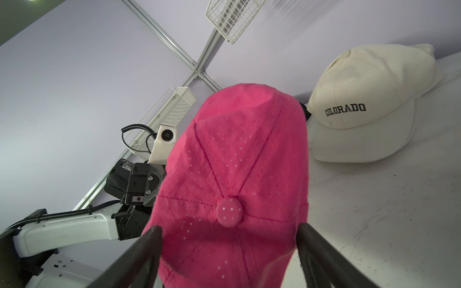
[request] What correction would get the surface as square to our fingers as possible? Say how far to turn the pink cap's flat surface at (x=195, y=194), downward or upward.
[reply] Turn it 39° down.
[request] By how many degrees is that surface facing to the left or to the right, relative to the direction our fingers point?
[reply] 4° left.
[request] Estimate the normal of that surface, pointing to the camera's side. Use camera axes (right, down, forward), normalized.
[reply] x=-0.04, y=-0.19, z=-0.98
